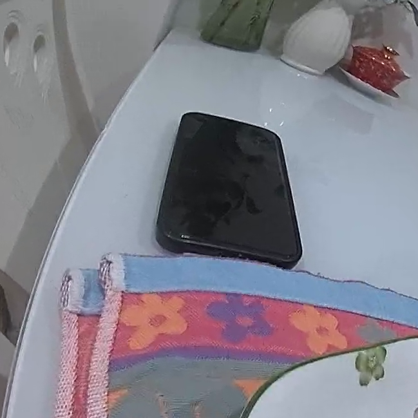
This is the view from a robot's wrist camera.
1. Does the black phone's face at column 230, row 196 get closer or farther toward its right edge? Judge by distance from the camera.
farther
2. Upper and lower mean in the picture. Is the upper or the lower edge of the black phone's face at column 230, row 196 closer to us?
lower
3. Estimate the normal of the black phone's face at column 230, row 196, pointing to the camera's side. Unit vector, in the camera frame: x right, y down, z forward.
x=0.27, y=-0.76, z=-0.59
